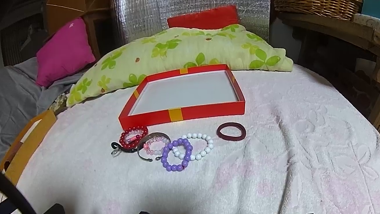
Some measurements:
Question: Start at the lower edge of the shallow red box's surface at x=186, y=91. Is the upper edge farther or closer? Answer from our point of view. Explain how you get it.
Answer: Normal (right, down, forward): [-0.15, -0.85, -0.50]
Result: farther

